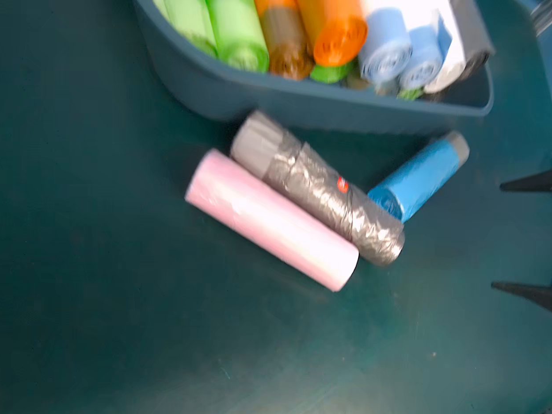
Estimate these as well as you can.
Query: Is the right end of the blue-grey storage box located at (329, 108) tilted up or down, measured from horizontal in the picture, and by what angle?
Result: Down by 7 degrees.
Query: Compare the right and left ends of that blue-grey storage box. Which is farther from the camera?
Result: Right.
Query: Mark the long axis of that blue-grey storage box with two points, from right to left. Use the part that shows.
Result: (485, 128) and (149, 85)
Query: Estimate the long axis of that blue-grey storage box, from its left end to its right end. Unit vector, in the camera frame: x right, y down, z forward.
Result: [0.90, -0.12, 0.42]
